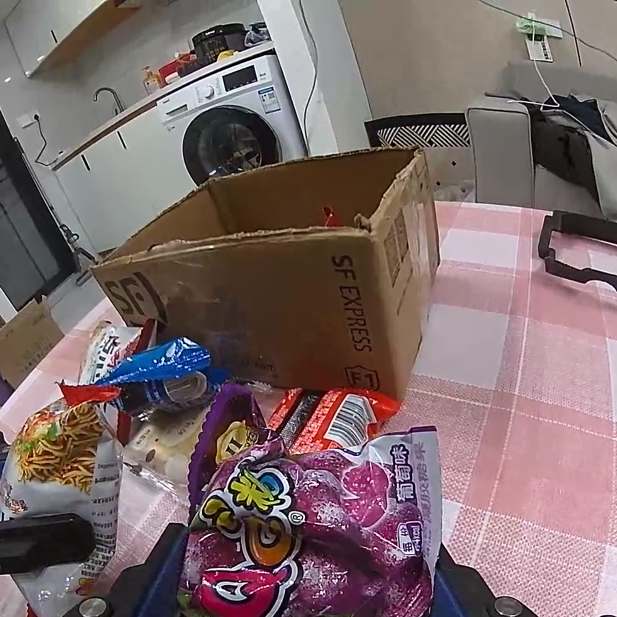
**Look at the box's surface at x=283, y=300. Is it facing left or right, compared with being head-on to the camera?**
left

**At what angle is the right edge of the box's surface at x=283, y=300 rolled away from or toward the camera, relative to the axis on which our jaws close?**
toward by 25°

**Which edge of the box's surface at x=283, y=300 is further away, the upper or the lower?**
lower

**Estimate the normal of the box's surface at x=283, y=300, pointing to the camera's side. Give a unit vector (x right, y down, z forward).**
[-0.41, 0.57, -0.71]

